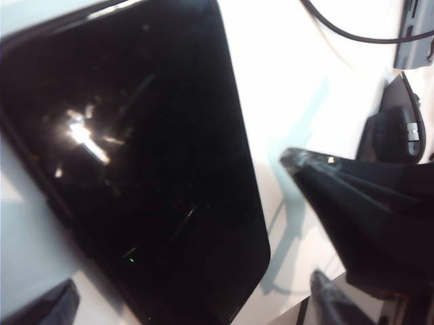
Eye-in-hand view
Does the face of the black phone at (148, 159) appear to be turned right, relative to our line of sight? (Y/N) Y
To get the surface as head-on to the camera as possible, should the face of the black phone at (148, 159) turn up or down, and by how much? Turn it 16° up
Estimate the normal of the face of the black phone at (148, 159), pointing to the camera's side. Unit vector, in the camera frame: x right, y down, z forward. [0.74, 0.23, -0.63]
